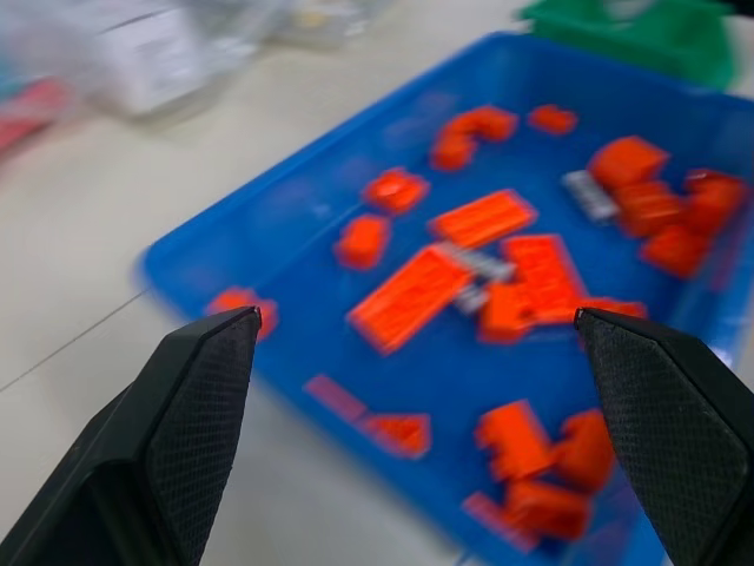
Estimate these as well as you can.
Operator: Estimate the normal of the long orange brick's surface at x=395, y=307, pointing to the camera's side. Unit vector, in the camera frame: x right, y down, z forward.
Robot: (-0.07, -0.53, -0.85)
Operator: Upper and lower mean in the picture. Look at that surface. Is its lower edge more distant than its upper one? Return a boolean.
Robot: false
